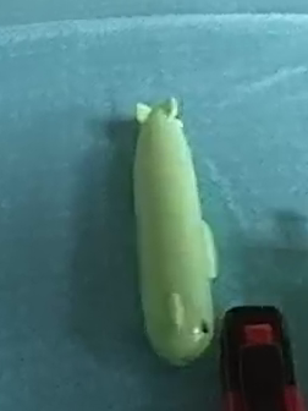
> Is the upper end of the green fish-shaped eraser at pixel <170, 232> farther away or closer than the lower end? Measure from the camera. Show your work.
Ends: upper <154, 100>; lower <187, 365>
Axis, lower to upper (right, down, forward): x=-0.09, y=-0.75, z=0.65
Result: Farther away
